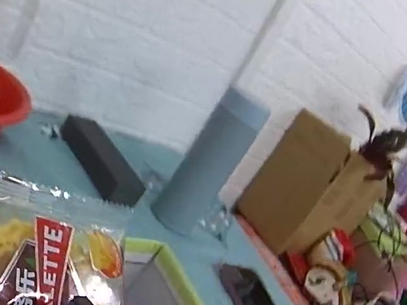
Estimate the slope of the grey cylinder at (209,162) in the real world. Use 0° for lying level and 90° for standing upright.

87 degrees.

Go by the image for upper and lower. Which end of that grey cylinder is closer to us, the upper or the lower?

Upper.

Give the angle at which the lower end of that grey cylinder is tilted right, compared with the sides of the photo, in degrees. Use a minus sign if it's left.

-32

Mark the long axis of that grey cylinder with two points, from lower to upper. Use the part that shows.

(167,227) and (249,96)

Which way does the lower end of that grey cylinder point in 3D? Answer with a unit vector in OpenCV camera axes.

[-0.52, 0.81, 0.27]

